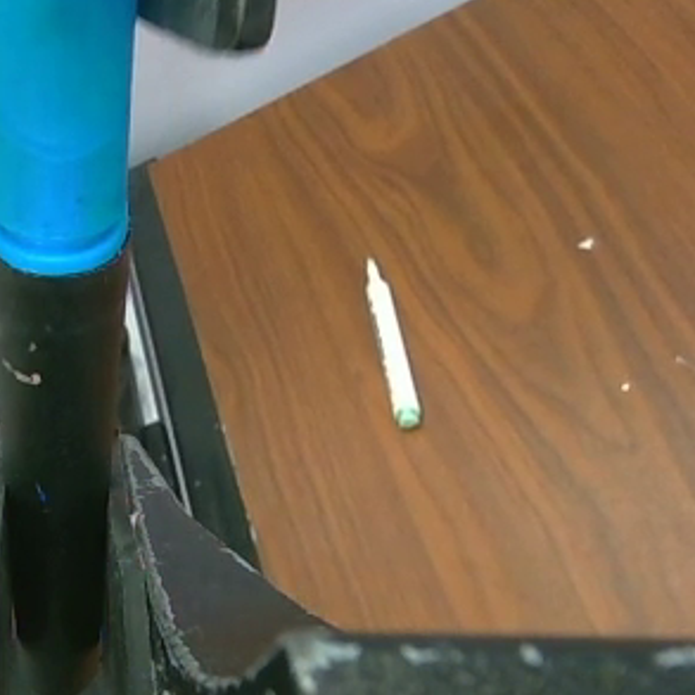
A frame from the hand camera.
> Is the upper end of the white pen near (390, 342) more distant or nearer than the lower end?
More distant
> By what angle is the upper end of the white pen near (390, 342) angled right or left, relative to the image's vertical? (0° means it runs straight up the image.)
13° left
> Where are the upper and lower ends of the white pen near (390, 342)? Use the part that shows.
(370, 259) and (410, 427)
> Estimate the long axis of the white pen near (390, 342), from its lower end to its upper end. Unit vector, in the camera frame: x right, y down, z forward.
x=-0.15, y=-0.80, z=0.59
